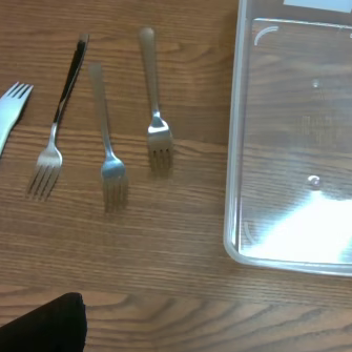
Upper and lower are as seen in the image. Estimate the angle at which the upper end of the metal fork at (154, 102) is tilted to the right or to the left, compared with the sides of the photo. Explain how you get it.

Ends: upper (145, 27); lower (163, 170)
Result: Left by 7 deg

